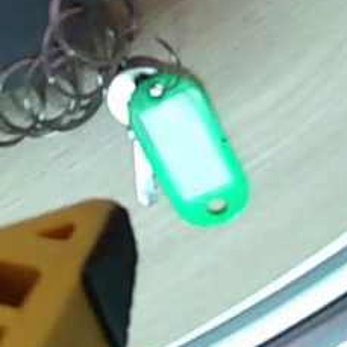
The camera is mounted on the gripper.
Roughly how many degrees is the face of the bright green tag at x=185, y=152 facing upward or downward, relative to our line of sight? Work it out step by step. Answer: Normal (right, down, forward): (0.09, 0.48, -0.87)
Result: downward by 27 degrees
